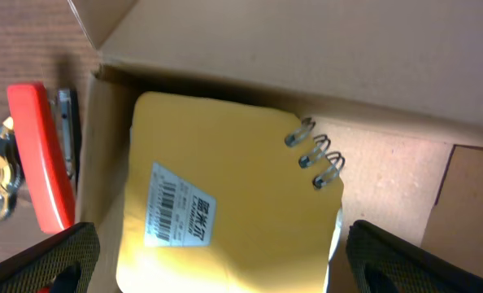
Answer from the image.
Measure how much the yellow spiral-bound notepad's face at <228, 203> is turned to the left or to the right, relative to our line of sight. 5° left.
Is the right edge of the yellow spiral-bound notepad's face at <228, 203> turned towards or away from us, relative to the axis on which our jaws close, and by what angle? 6° towards.
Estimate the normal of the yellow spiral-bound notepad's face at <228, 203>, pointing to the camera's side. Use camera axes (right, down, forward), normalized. [-0.03, -0.04, -1.00]
